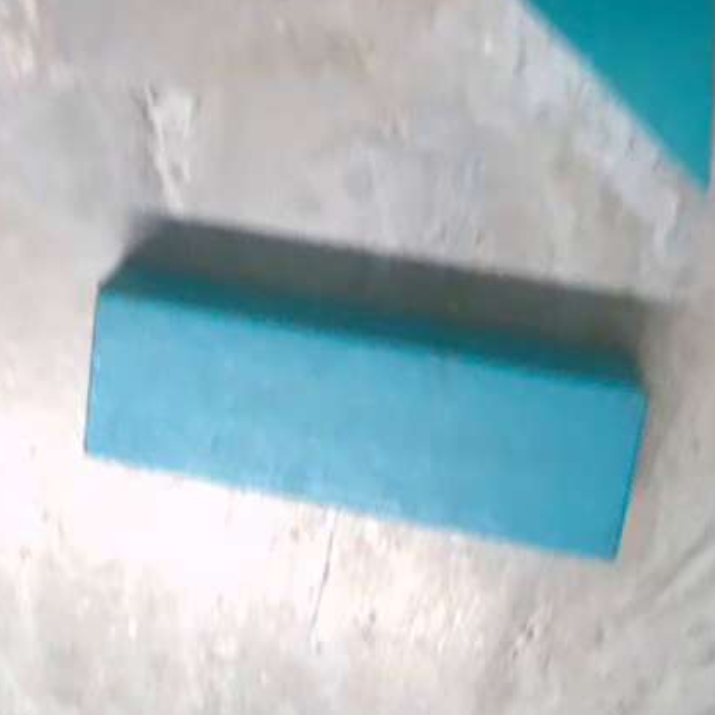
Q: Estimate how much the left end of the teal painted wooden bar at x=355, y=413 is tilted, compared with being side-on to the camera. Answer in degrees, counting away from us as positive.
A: 0
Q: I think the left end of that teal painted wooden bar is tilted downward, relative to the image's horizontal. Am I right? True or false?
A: false
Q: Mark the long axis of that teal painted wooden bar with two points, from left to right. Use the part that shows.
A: x=88, y=358 and x=639, y=471
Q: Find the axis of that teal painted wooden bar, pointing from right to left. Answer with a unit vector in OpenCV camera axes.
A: (-0.98, -0.18, 0.00)
